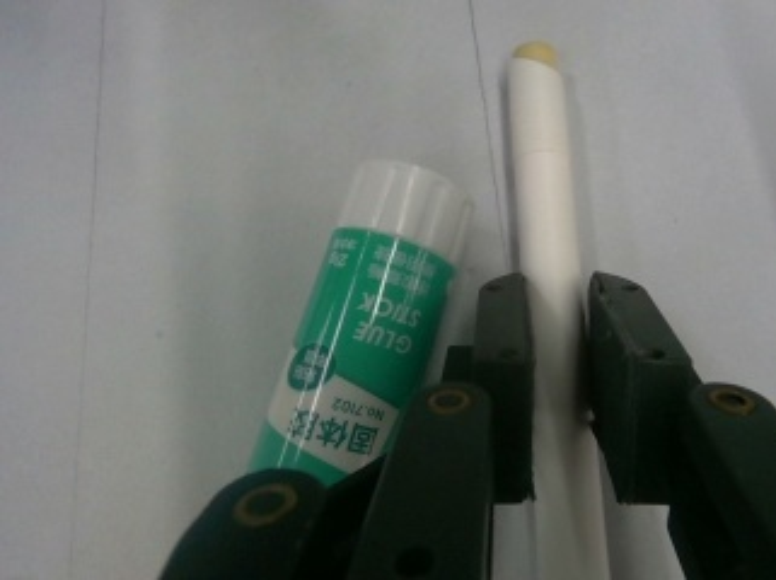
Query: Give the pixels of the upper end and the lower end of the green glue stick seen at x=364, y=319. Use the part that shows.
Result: x=418, y=166 and x=307, y=484
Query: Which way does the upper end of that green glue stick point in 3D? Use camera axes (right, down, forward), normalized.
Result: x=0.31, y=-0.93, z=0.19
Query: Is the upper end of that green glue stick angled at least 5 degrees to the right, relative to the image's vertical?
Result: Yes.
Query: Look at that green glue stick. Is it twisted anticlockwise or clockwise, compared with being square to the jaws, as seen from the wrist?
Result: Clockwise.
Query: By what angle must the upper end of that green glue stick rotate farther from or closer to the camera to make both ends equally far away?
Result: Turn it closer to the camera by 8 degrees.
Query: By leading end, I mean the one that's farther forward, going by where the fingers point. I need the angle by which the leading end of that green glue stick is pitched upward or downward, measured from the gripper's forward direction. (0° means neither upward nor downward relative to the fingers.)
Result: Up by 57 degrees.
